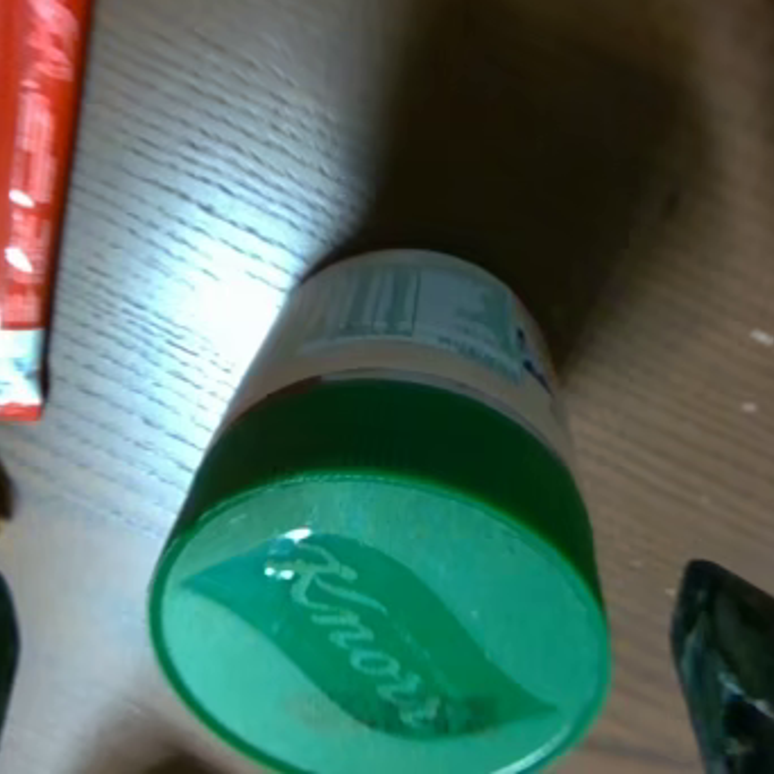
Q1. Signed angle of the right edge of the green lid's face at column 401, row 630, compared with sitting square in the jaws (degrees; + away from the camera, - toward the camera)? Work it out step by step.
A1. Normal (right, down, forward): x=-0.09, y=0.46, z=-0.88
Line between the fingertips: x=1.00, y=0.01, z=0.07
Result: -8

